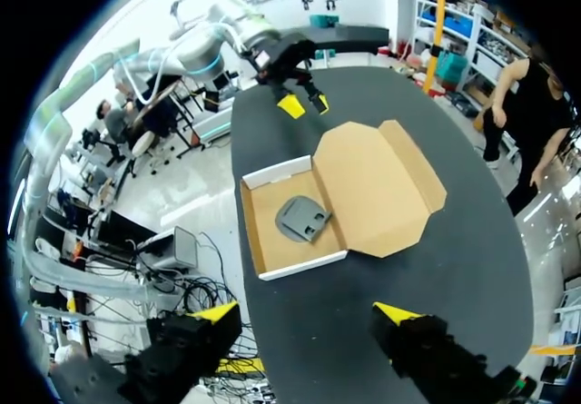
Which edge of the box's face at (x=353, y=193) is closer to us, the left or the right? right
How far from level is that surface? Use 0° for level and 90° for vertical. 17 degrees
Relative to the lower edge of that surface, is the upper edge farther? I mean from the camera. yes
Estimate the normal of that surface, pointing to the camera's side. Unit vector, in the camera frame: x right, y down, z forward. x=-0.45, y=-0.35, z=-0.82
